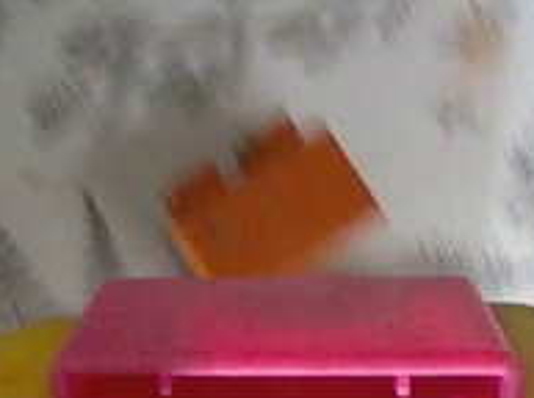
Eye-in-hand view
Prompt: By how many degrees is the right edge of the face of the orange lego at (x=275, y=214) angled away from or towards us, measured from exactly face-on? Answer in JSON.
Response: {"direction": "away", "degrees": 8}

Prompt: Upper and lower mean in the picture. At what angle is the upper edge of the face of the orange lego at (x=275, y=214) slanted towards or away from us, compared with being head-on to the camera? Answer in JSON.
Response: {"direction": "away", "degrees": 5}

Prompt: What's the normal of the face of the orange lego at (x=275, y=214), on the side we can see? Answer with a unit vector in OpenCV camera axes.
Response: (0.14, -0.10, -0.99)

